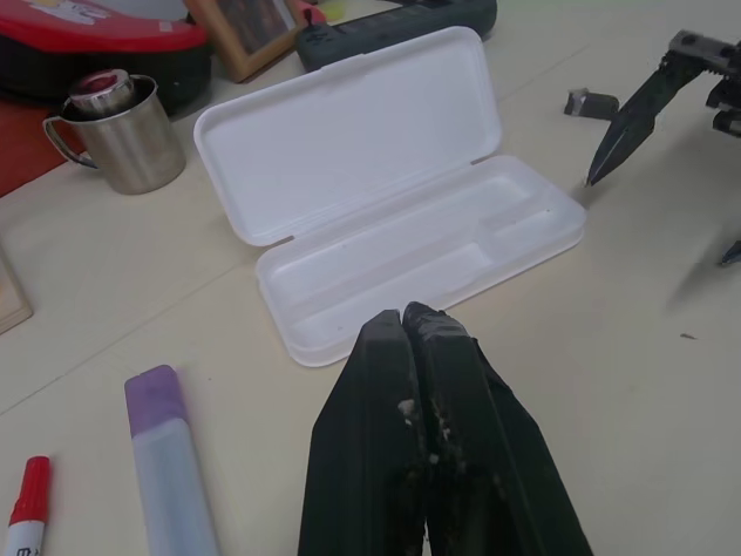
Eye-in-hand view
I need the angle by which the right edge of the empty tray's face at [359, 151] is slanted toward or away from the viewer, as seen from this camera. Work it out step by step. Normal (right, down, forward): x=0.33, y=0.27, z=-0.91
Result: Away from the viewer by 18 deg
